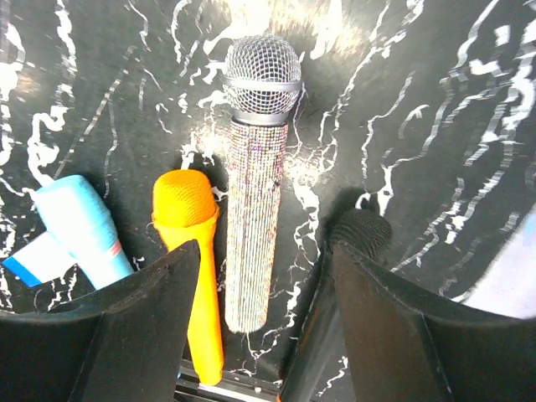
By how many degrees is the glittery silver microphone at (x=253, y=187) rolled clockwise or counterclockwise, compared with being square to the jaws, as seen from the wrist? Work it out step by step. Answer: Ends: upper (x=264, y=34); lower (x=243, y=334)
Axis, lower to upper (right, down, forward): [0.08, -0.88, -0.47]
Fingers: [0.00, -0.75, 0.66]
Result: 5 degrees clockwise
